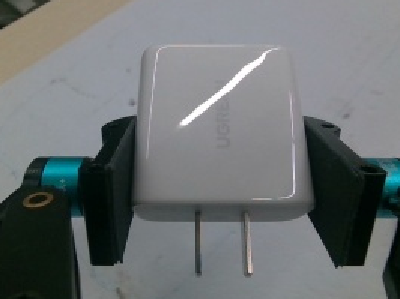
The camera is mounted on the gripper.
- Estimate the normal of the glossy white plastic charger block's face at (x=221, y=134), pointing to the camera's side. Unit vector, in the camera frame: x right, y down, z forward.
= x=0.00, y=-0.36, z=-0.93
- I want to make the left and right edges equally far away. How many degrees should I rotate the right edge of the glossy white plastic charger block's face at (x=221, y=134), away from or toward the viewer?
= turn it 4° toward the viewer
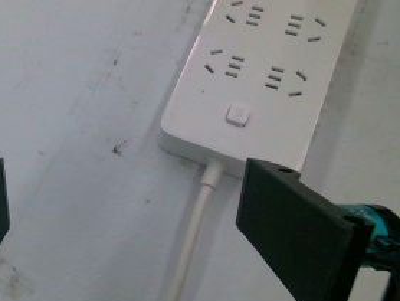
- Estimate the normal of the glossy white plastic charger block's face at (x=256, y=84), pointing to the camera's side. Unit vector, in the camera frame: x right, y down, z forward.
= x=0.16, y=-0.36, z=-0.92
